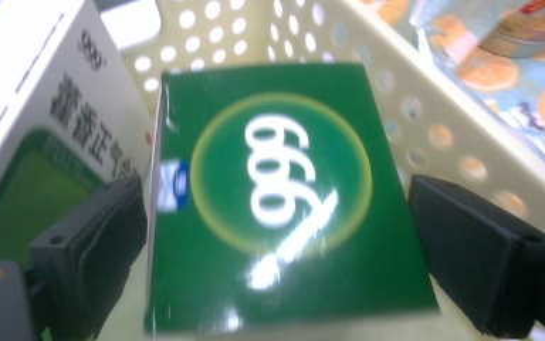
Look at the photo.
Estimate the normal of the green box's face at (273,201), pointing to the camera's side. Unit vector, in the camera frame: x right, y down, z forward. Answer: (0.11, -0.37, -0.92)
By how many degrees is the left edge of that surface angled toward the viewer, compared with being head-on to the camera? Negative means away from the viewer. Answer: 7
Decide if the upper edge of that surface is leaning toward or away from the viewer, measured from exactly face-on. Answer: Away from the viewer
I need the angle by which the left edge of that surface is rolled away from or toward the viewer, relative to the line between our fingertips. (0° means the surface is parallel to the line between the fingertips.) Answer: 1 deg toward the viewer
